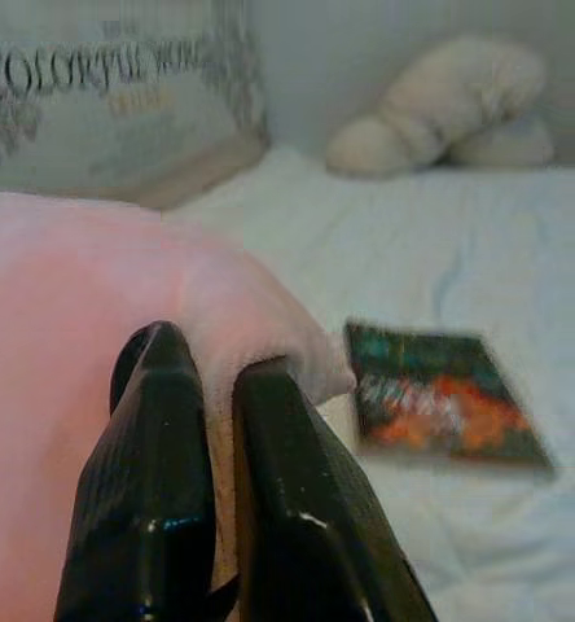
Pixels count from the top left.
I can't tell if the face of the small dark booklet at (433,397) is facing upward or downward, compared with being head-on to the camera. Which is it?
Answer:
upward
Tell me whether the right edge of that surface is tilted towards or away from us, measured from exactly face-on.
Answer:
away from us
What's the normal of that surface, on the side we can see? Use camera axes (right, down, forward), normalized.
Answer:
x=0.07, y=-0.88, z=-0.47
